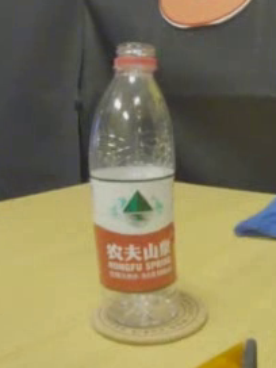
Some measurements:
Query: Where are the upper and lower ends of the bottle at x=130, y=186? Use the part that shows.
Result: x=134, y=43 and x=140, y=329
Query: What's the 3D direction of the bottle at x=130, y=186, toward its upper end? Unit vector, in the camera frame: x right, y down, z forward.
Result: x=-0.01, y=-0.99, z=-0.10
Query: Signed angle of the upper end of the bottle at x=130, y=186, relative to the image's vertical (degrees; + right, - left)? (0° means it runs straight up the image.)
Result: -1
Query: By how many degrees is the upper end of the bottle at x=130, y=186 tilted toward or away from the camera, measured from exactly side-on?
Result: toward by 7 degrees
